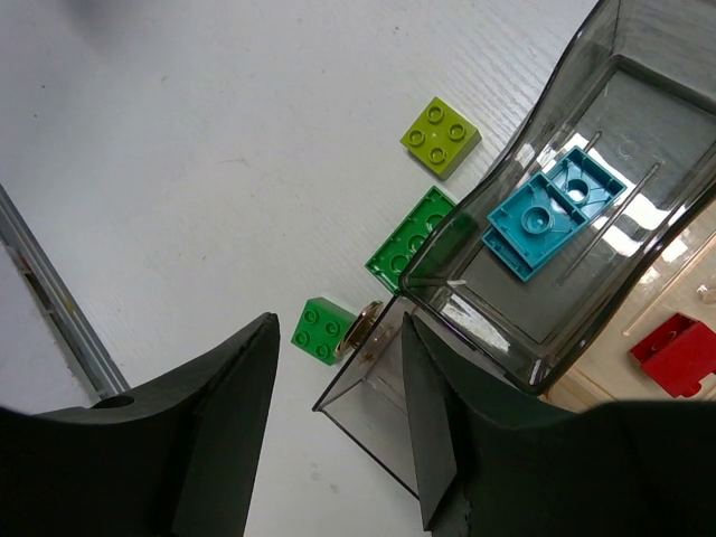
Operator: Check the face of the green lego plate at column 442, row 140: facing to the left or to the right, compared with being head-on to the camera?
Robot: Left
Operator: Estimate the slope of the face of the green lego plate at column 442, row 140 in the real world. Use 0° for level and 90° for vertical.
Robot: 1°
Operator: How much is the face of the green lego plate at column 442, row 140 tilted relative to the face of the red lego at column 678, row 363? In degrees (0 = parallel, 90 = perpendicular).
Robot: 4°
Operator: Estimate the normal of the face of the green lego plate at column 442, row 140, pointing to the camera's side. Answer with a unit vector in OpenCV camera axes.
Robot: x=-0.37, y=0.05, z=-0.93
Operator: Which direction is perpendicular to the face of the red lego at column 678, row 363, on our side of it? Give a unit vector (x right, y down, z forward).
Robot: x=-0.42, y=0.08, z=-0.90
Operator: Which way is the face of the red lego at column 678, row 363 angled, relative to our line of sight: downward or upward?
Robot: Down
